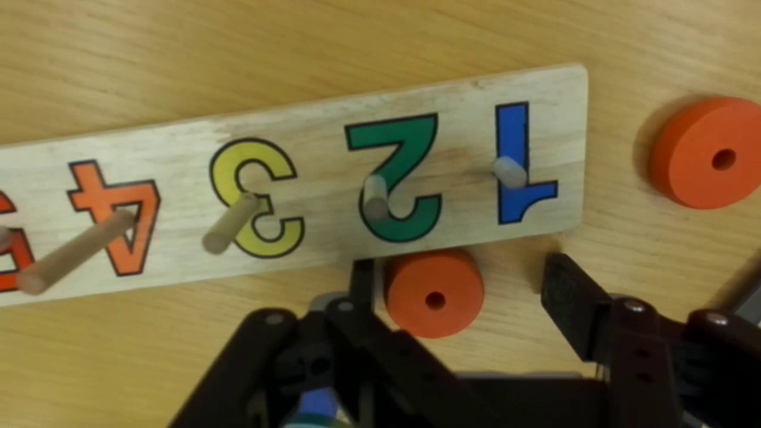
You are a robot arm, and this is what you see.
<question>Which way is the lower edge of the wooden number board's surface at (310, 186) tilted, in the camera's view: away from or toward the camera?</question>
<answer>away</answer>
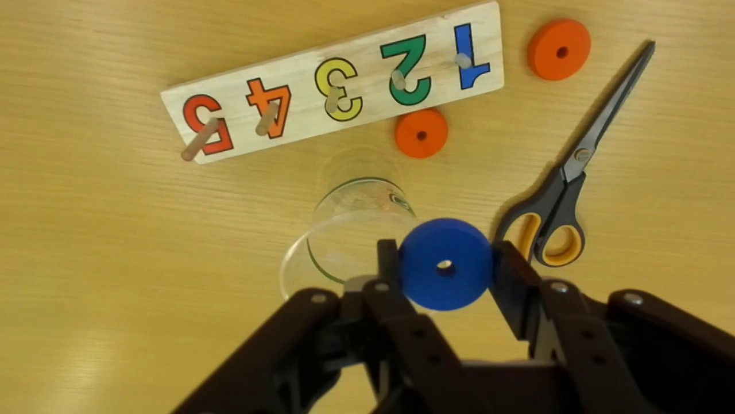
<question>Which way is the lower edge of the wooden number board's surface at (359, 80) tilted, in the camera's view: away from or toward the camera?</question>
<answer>away</answer>
